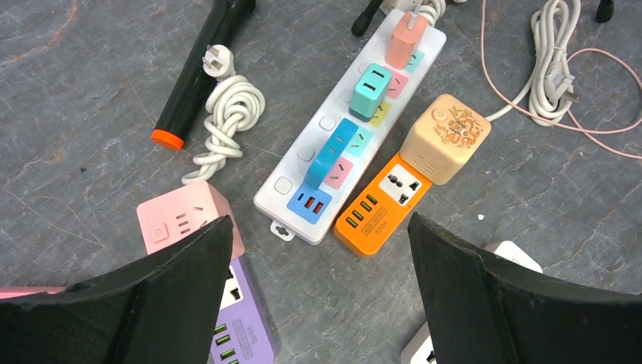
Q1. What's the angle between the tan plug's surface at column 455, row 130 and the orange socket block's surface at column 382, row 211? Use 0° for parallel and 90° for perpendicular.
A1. 3°

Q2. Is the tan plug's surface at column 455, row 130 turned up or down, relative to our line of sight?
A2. Up

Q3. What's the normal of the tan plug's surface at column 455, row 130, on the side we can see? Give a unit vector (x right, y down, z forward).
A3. (0.02, -0.35, -0.94)

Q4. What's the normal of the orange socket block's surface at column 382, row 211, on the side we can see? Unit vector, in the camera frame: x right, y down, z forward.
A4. (0.05, -0.31, -0.95)

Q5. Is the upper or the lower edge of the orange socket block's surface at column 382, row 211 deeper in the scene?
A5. The upper edge

